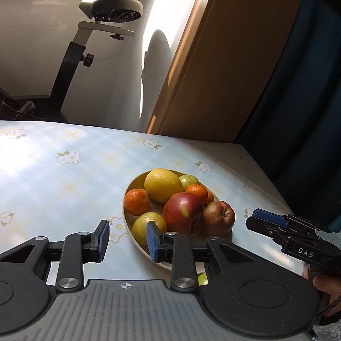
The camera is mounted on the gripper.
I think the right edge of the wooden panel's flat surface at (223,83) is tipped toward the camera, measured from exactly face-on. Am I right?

No.

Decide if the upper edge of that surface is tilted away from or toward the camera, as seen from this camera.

Toward the camera.

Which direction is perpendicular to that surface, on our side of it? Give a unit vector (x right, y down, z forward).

(0.35, 0.71, -0.61)

